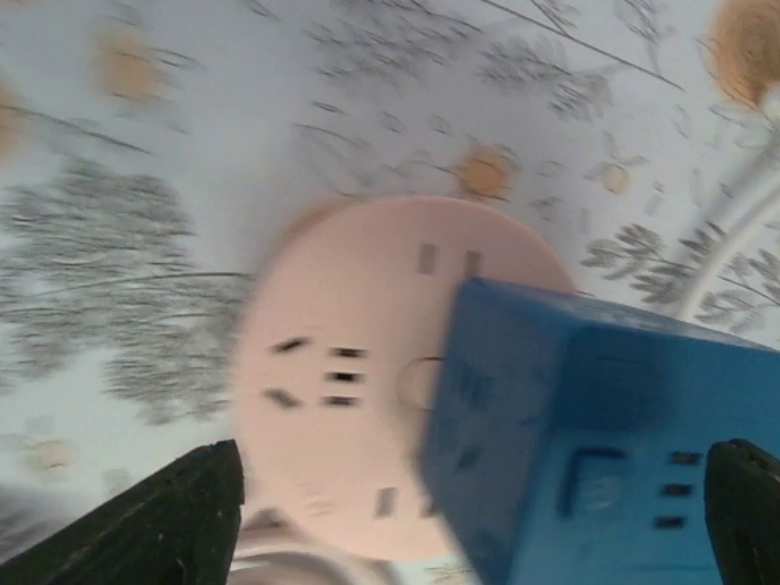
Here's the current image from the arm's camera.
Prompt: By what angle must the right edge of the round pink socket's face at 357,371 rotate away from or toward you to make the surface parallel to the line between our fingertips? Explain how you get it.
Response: Normal (right, down, forward): [0.18, 0.16, -0.97]
Line between the fingertips: [0.99, -0.01, -0.14]
Result: Turn it 19° toward me.

